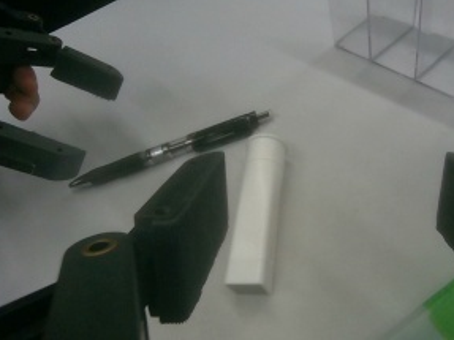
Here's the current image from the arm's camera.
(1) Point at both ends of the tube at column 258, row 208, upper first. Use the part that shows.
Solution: column 269, row 130 and column 247, row 293
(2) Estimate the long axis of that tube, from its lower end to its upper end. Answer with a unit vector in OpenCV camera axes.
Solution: x=0.17, y=-0.84, z=0.52
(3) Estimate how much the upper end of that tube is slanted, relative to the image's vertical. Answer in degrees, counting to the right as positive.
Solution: 8
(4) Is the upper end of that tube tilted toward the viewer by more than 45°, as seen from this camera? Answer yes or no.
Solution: No.
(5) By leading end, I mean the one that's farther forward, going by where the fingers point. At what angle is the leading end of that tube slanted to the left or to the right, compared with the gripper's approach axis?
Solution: To the right by 3°.
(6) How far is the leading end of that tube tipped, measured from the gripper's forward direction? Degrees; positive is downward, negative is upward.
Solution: -36
